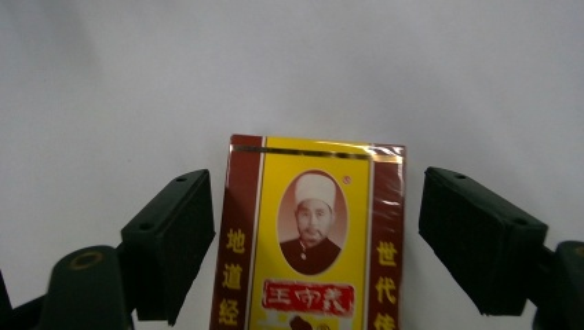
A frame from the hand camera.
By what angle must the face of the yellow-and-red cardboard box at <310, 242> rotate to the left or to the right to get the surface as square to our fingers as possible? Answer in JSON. {"turn": "right", "degrees": 4}
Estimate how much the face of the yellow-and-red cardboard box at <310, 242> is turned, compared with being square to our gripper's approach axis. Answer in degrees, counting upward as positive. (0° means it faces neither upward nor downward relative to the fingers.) 26
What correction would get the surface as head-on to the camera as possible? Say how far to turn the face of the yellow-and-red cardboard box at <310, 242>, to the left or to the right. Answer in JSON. {"turn": "none", "degrees": 0}
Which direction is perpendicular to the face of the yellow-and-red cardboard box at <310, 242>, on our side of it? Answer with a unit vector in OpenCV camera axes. x=-0.05, y=-0.15, z=-0.99
